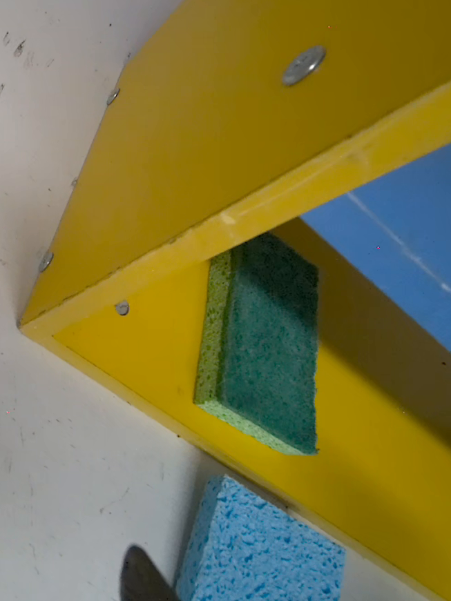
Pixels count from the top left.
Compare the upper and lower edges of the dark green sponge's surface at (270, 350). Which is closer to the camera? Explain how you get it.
Normal (right, down, forward): (0.75, -0.28, -0.60)
Result: the lower edge
